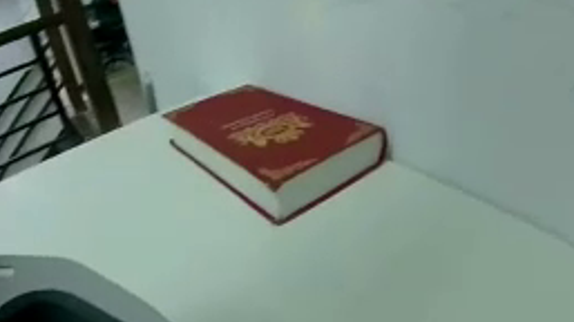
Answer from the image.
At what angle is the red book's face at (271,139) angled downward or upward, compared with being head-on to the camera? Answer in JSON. {"direction": "up", "degrees": 64}
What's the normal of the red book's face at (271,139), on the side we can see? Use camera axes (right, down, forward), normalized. (-0.04, -0.87, -0.50)
